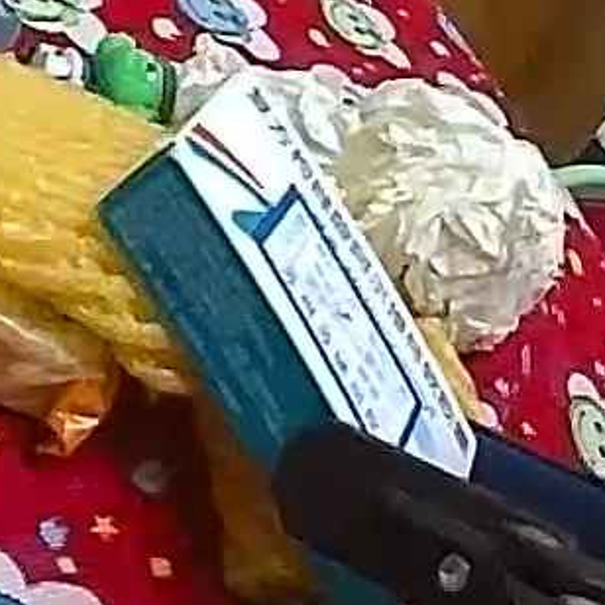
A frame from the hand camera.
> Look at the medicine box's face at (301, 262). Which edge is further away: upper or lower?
The upper edge.
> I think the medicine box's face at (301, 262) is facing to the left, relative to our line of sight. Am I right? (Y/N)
N
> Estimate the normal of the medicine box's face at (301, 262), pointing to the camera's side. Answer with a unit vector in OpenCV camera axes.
x=0.78, y=-0.45, z=-0.44
